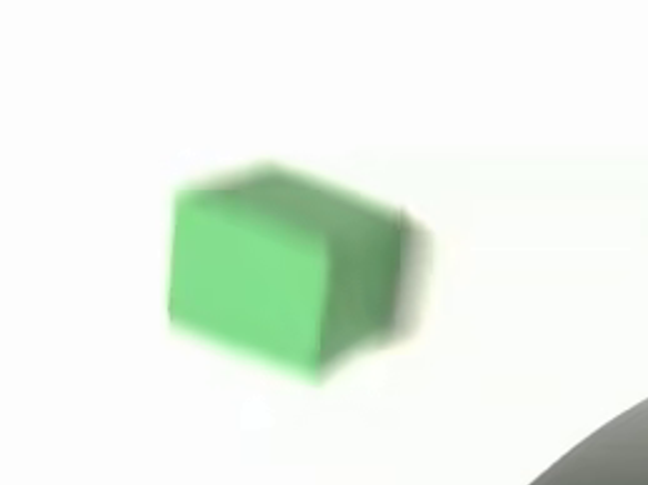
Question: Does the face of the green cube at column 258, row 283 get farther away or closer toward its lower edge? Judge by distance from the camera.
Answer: farther away

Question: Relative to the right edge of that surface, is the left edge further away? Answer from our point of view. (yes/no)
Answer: yes

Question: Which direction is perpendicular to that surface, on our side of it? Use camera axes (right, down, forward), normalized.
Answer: x=-0.48, y=0.25, z=-0.84

